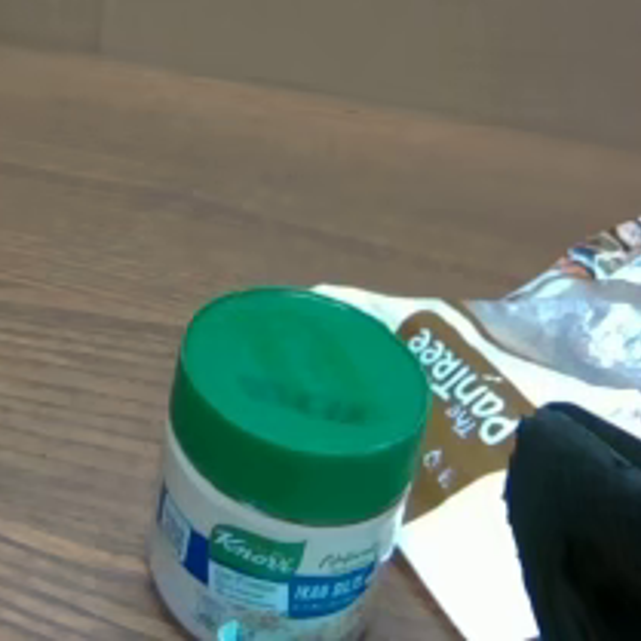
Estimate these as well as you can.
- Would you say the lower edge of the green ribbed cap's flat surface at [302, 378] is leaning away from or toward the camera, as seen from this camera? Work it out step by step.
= Normal (right, down, forward): (0.19, -0.75, -0.63)
Result: Toward.
